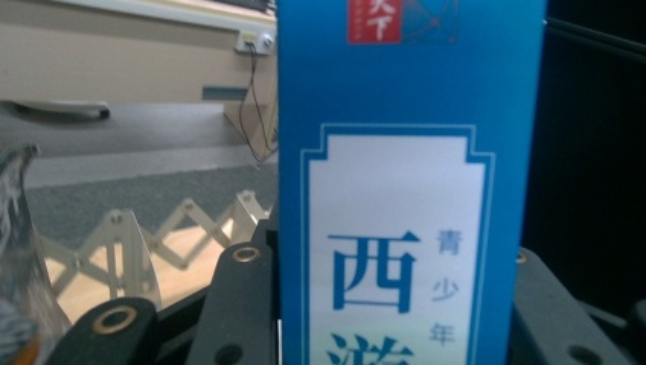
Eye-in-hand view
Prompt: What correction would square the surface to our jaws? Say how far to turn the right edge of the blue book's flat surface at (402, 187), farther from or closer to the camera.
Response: turn it farther from the camera by 6 degrees

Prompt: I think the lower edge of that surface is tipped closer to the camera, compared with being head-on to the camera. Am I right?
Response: no

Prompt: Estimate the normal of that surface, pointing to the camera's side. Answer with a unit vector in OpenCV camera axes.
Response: x=-0.11, y=0.21, z=-0.97

